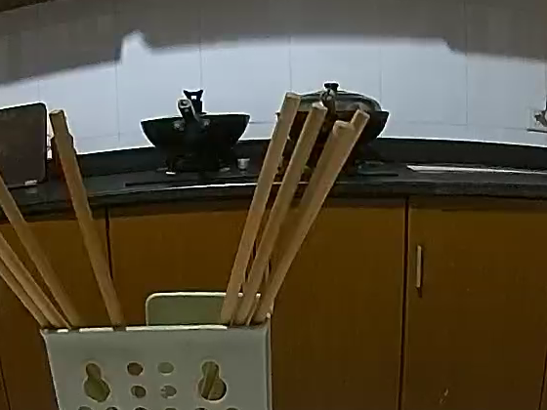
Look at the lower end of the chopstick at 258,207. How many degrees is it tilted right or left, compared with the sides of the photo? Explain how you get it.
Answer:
Ends: lower 224,323; upper 293,93
Result: 17 deg left
